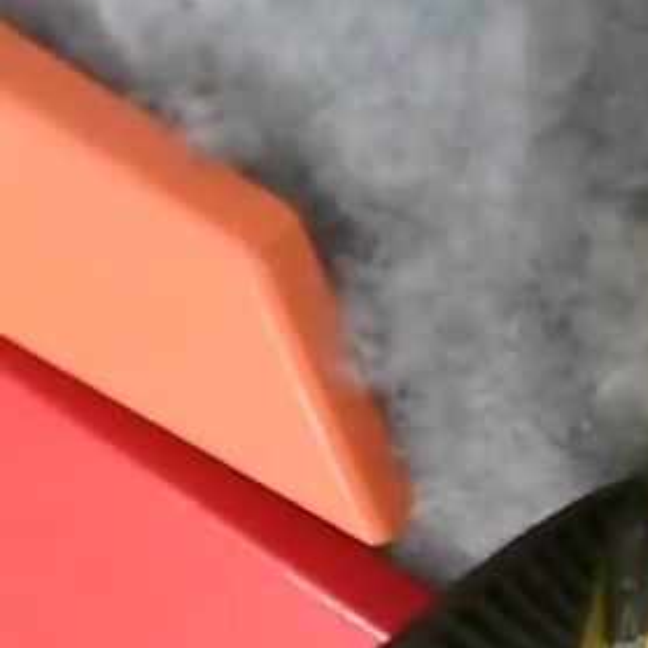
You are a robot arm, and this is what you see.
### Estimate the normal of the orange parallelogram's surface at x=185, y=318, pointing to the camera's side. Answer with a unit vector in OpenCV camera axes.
x=-0.43, y=0.53, z=-0.73

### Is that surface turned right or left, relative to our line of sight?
Left.

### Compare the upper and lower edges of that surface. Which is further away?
The lower edge.

